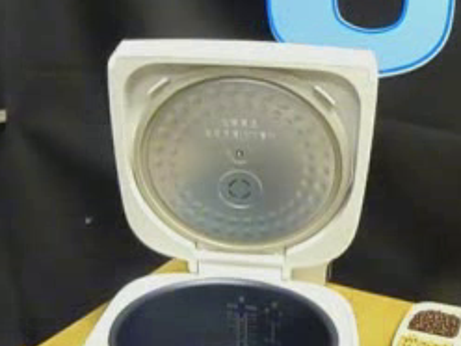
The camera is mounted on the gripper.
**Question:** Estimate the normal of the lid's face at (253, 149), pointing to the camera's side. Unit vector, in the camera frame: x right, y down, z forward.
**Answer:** [-0.16, 0.48, -0.86]

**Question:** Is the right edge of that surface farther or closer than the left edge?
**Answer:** Closer

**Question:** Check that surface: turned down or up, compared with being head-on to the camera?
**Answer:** Down

